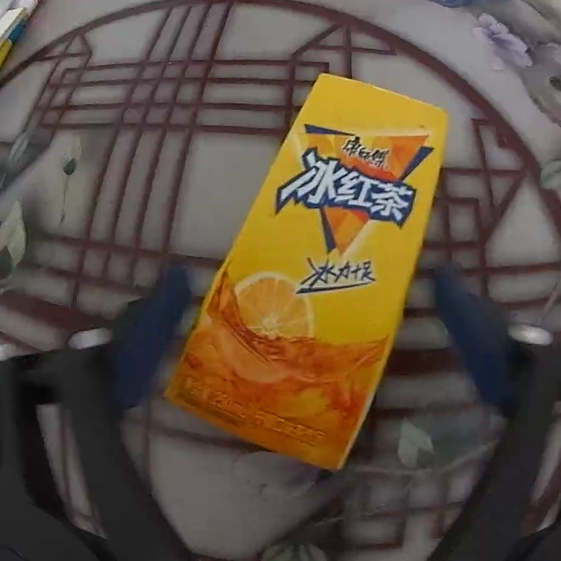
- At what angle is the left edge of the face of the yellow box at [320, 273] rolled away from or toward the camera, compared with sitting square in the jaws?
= 0°.
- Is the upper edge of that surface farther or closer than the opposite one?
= Farther.
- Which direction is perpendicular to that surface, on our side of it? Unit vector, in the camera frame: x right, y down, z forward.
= [-0.06, -0.17, -0.98]
